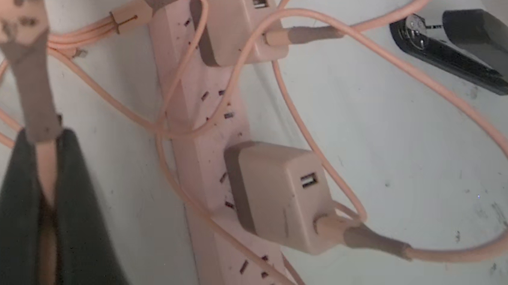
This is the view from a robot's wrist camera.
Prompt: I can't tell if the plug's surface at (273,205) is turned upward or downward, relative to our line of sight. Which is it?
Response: Downward.

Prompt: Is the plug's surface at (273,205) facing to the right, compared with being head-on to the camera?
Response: No.

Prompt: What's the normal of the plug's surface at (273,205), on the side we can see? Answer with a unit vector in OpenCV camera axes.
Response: [-0.68, 0.25, -0.69]

